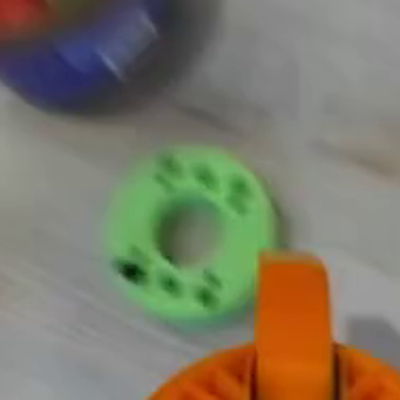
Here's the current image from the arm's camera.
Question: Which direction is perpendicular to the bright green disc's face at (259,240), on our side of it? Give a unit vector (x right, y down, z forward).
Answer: (-0.24, -0.29, -0.93)

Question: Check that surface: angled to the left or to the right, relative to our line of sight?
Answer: To the left.

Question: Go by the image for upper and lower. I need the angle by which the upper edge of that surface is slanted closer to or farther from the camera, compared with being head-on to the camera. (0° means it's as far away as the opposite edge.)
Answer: Farther from the camera by 14 deg.

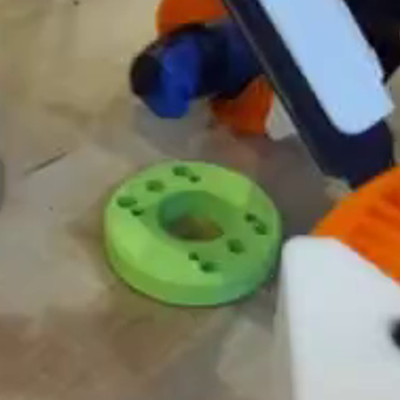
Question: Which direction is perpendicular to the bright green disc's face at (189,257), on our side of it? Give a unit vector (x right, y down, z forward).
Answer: (0.09, -0.73, -0.67)

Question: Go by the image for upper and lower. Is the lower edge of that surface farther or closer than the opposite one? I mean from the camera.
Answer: Closer.

